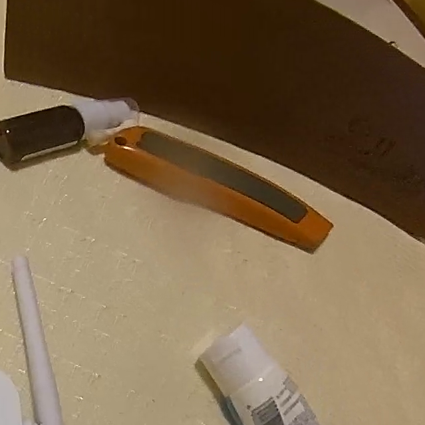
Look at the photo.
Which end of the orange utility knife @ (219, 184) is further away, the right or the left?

right

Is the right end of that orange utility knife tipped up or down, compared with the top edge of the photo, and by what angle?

24 deg down

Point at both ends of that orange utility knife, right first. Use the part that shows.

(327, 240) and (106, 139)

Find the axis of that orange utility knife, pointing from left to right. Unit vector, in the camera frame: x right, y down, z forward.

[0.90, 0.36, 0.27]

